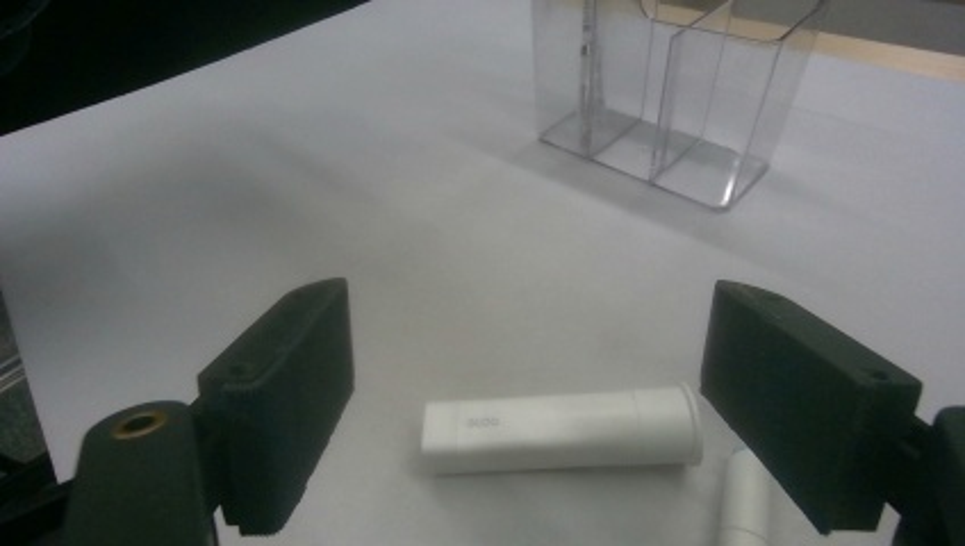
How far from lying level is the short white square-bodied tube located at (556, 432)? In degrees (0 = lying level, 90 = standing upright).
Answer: 2 deg
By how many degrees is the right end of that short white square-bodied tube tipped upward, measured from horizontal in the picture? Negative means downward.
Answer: 3
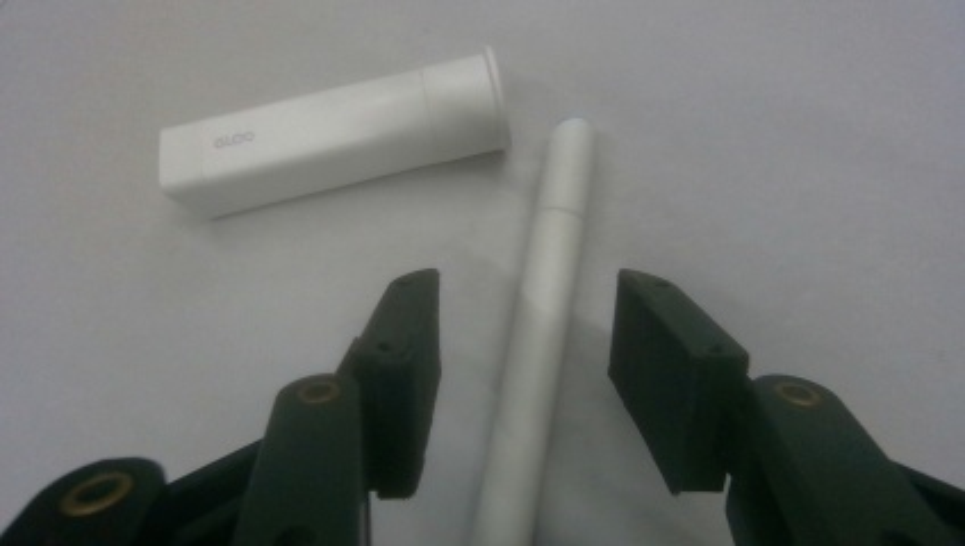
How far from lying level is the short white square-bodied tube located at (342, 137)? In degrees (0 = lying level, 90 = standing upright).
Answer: 3 deg
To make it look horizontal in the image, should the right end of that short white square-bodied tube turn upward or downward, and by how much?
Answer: Turn it 15 deg down
